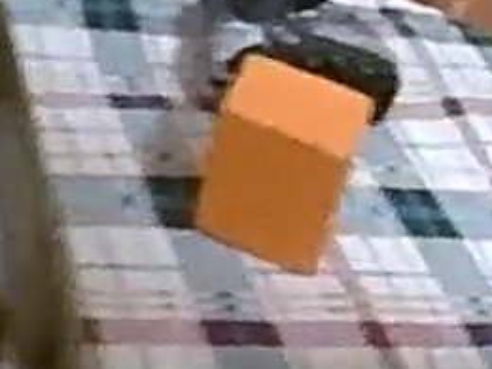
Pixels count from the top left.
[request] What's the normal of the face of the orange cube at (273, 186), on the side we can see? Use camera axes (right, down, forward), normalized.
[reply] [-0.22, 0.44, -0.87]
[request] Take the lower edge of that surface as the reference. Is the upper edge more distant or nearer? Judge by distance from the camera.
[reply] nearer
